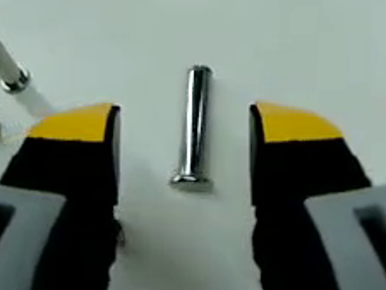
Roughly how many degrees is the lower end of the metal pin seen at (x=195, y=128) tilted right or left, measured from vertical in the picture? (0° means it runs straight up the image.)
Left by 6 degrees.
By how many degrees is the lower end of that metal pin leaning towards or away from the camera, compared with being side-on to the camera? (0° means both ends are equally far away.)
Towards by 27 degrees.
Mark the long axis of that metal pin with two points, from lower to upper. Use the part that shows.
(x=188, y=189) and (x=201, y=66)
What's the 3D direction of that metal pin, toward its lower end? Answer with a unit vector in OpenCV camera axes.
(-0.09, 0.92, -0.39)
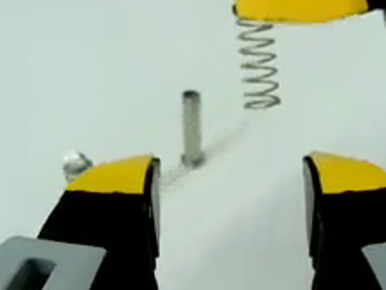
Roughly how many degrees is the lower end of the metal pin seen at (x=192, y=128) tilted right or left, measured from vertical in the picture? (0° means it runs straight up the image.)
Right by 1 degree.
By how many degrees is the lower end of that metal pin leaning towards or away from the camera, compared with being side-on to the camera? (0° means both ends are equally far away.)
Away by 41 degrees.
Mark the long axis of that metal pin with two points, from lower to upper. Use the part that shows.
(x=193, y=167) and (x=191, y=90)
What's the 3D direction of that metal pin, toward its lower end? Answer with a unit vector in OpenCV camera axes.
(0.01, 0.73, 0.68)
